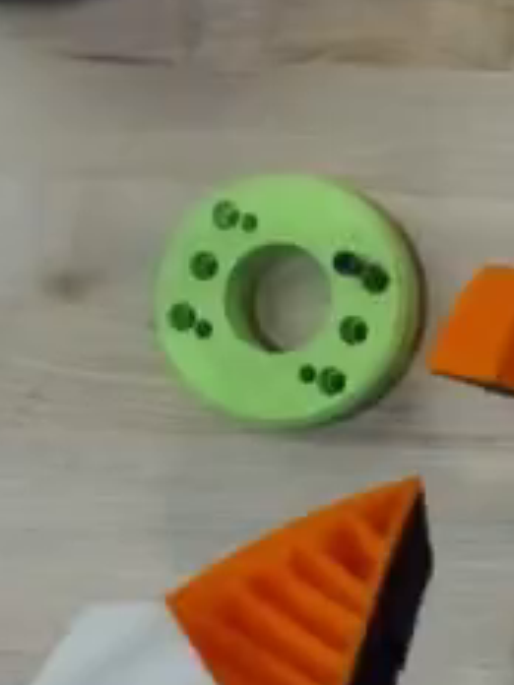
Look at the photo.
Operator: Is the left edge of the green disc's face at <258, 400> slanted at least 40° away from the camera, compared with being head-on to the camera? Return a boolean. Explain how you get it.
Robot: Normal (right, down, forward): x=-0.40, y=-0.10, z=-0.91
Result: false
